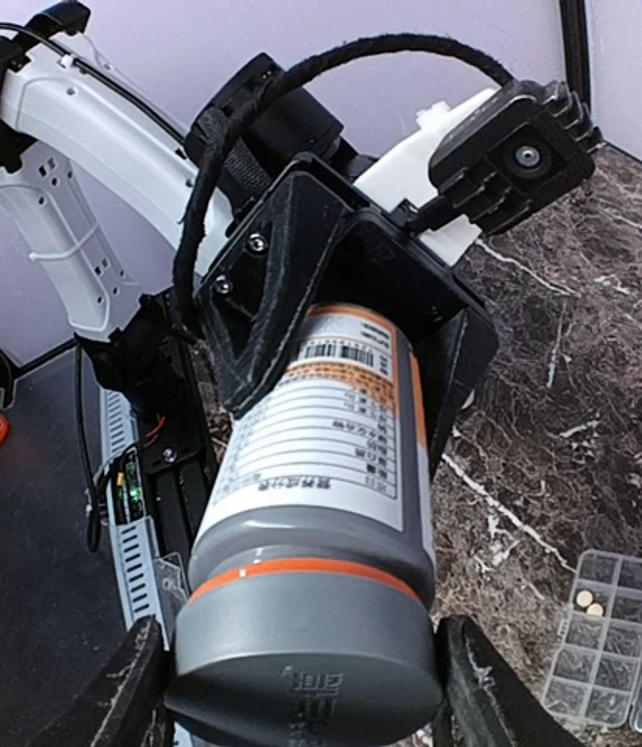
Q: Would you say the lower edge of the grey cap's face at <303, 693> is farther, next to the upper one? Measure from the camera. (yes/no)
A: Yes.
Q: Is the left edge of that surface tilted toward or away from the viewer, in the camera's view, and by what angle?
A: 1 deg toward the viewer.
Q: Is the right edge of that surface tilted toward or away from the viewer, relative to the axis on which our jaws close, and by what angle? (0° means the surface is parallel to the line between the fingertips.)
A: 1 deg away from the viewer.
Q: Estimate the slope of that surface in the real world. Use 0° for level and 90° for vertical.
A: 66 deg.
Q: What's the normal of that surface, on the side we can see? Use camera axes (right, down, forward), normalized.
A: (0.04, 0.40, -0.92)
